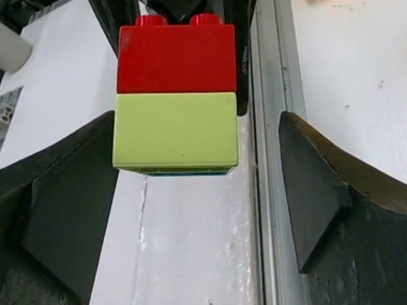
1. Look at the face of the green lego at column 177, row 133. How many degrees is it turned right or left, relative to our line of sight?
left by 4 deg
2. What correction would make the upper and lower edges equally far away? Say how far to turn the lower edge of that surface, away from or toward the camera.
turn it away from the camera by 4 deg
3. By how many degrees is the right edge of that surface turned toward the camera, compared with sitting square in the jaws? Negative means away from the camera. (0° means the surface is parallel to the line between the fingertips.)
-1
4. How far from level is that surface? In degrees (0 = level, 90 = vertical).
40 deg
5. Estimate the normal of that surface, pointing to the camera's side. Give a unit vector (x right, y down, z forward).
(-0.02, -0.03, -1.00)
